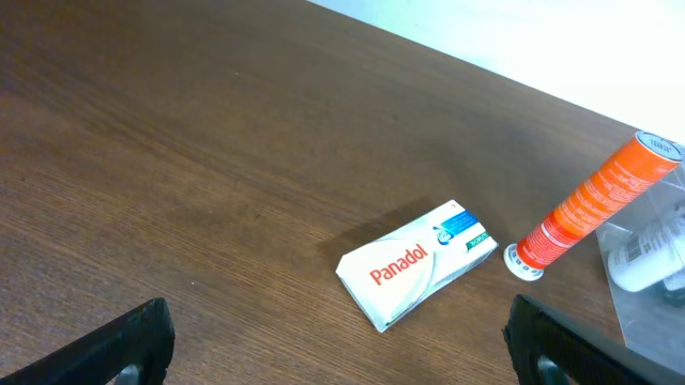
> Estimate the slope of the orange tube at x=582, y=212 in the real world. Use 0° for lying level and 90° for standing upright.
89°
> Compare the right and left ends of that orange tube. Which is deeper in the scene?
the left end
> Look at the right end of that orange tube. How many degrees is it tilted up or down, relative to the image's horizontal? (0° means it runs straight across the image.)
up by 39°
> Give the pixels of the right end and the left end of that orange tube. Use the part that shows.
x=670, y=142 and x=511, y=270
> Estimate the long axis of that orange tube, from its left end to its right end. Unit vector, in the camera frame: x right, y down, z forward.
[0.22, -0.64, -0.74]
